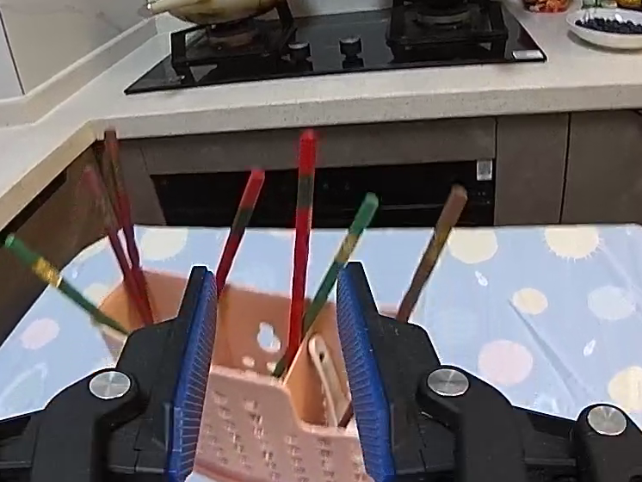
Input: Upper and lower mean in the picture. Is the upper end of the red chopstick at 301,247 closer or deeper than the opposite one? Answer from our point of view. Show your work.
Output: Ends: upper 309,129; lower 292,365
Axis, lower to upper (right, down, forward): x=0.08, y=-0.94, z=-0.33
Result: closer
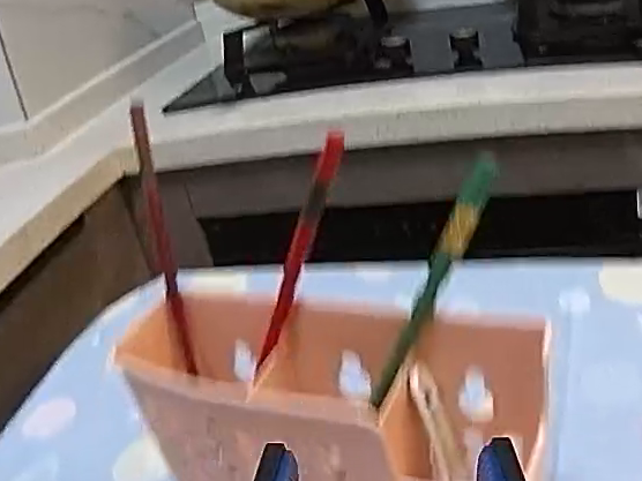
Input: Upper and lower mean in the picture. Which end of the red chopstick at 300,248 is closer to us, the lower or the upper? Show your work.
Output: Ends: lower 264,366; upper 338,130
Axis, upper to lower (right, down, forward): x=-0.29, y=0.89, z=0.36
Result: upper
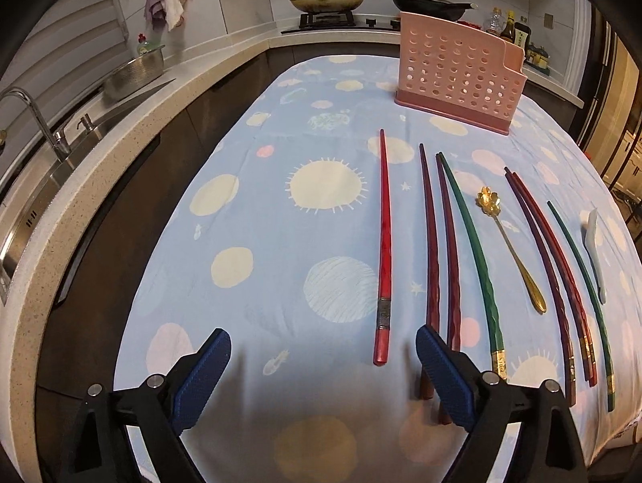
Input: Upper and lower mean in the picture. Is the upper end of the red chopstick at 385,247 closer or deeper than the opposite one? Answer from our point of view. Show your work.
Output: Ends: upper 381,129; lower 379,365
Axis, lower to upper (right, down, forward): x=0.15, y=-0.81, z=0.57
Result: deeper
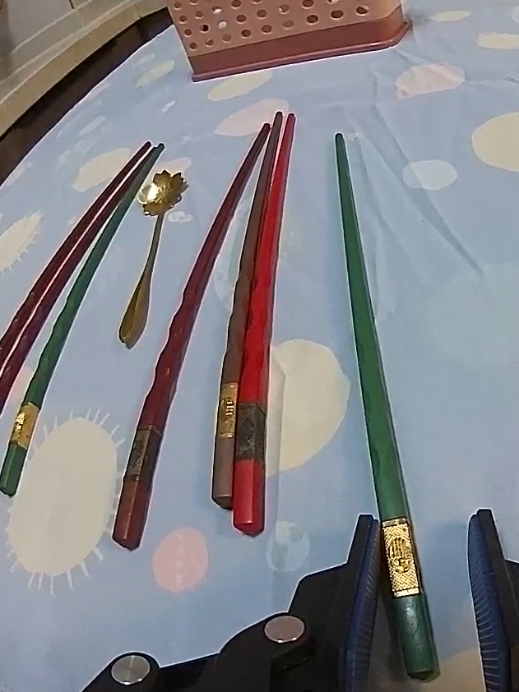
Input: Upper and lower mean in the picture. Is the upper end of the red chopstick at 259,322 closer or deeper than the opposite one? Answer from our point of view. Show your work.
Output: Ends: upper 292,113; lower 247,535
Axis, lower to upper (right, down, forward): x=0.07, y=-0.77, z=0.63
Result: deeper
